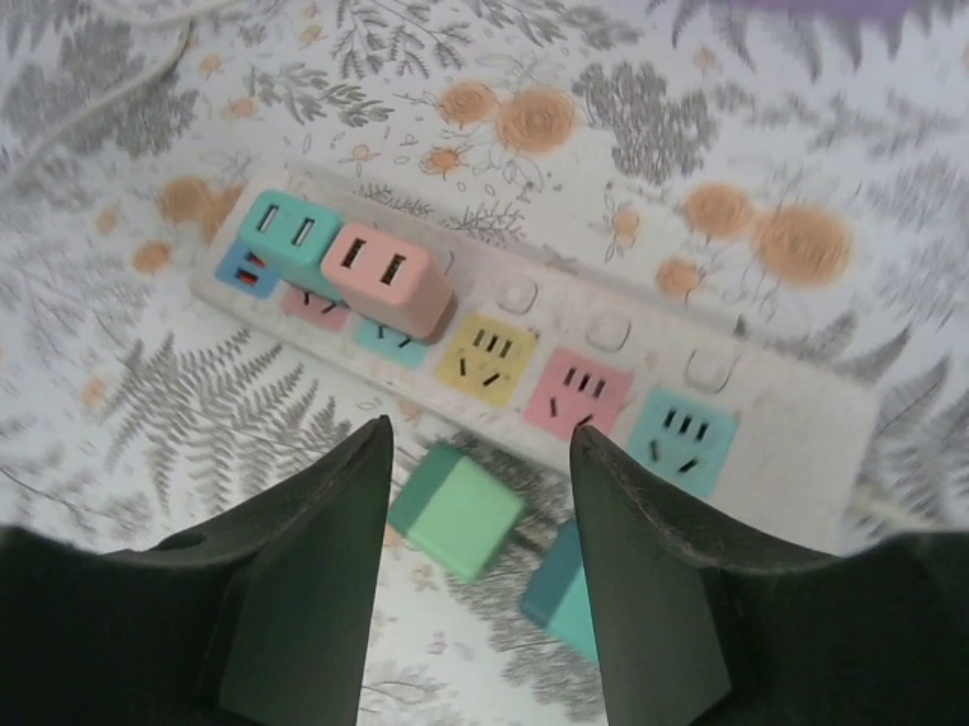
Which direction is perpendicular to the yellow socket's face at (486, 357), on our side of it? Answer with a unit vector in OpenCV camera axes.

x=-0.19, y=-0.29, z=-0.94

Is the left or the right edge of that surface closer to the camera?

Right

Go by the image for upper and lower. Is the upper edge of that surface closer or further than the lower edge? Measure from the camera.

Further

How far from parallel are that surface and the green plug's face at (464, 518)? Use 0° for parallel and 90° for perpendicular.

2°

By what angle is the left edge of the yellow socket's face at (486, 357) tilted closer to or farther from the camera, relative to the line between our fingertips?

11° farther

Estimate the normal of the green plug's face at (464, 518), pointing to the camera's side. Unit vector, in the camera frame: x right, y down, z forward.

x=-0.16, y=-0.28, z=-0.95

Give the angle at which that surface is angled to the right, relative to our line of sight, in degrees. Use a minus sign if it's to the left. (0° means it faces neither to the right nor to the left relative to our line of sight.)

-11

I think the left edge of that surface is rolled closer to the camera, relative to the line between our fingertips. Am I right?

No

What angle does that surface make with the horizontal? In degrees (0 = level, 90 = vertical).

2°

